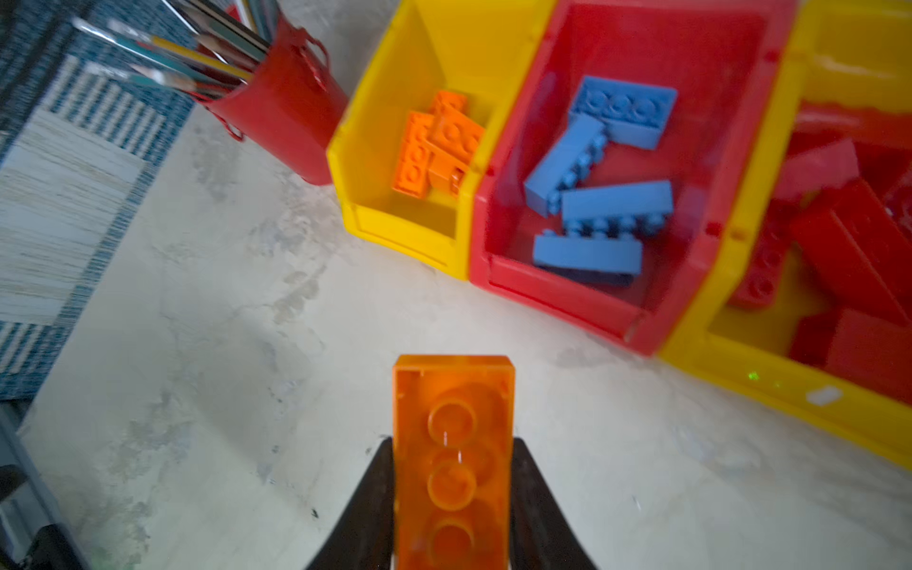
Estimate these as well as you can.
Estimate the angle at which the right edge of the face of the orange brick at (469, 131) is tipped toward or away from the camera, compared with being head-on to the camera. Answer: 4° toward the camera
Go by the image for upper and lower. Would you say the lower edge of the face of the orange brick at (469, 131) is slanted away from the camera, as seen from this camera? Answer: no
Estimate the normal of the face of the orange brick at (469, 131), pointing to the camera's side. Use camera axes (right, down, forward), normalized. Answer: x=-0.10, y=-0.07, z=-0.99
